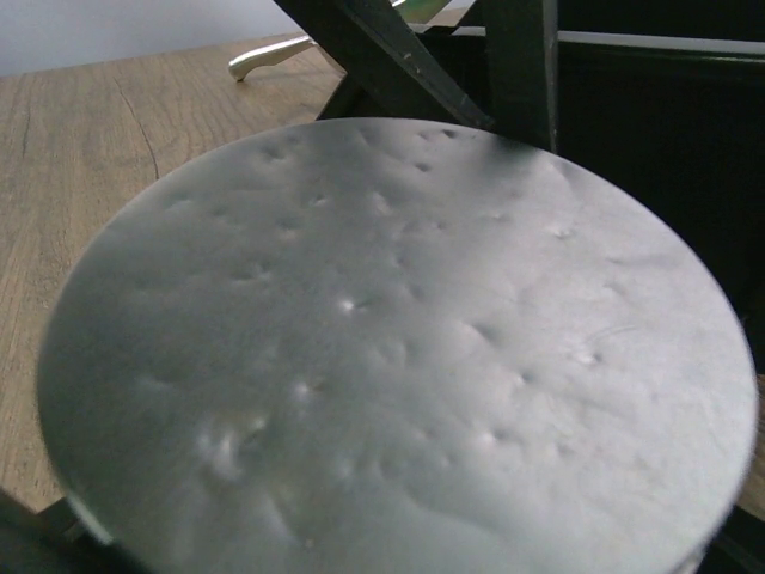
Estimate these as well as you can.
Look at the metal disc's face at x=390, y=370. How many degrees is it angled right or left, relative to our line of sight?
1° right
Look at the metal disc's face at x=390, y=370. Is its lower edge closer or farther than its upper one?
Closer
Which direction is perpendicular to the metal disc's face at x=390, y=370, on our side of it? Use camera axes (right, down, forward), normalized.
(0.00, -0.69, -0.72)
